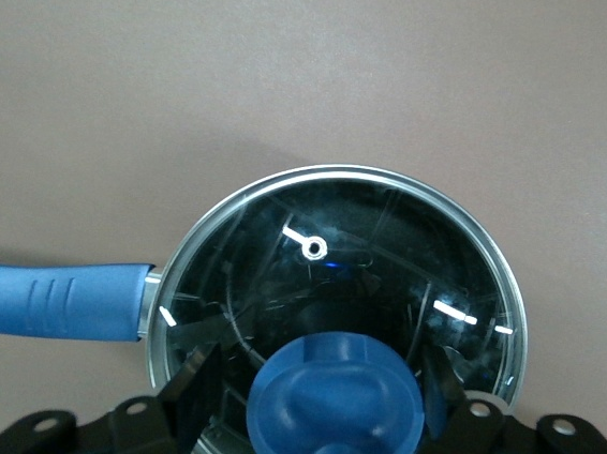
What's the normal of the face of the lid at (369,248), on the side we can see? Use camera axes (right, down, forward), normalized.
[-0.08, 0.03, -1.00]
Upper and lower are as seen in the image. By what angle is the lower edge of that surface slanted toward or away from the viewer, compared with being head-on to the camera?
Away by 5°
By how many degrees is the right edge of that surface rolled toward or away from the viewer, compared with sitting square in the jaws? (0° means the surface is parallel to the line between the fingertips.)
Away by 1°
